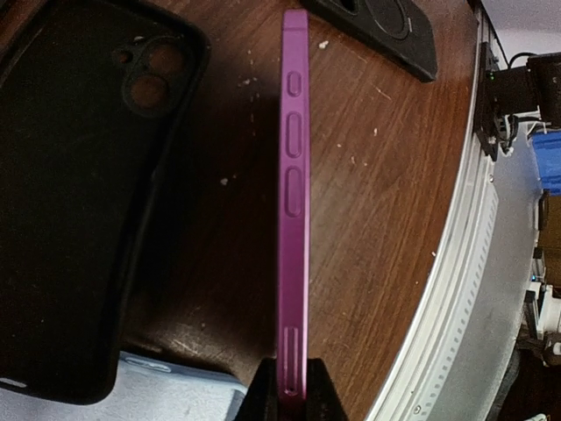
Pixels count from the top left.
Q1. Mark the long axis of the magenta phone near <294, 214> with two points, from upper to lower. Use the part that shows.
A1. <295, 10> and <292, 418>

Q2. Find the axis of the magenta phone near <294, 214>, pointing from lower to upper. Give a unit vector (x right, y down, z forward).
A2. [0.01, -1.00, 0.08]

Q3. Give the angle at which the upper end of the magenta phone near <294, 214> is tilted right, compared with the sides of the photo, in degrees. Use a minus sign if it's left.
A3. 0

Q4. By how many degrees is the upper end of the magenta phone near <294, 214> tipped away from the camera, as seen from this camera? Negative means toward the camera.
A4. 7

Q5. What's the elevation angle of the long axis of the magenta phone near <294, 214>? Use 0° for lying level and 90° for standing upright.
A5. 4 deg.

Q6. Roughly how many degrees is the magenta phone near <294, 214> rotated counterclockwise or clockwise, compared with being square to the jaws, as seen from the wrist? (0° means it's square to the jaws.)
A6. 0 deg.

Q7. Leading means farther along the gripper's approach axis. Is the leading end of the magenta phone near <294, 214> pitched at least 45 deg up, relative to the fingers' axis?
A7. Yes.

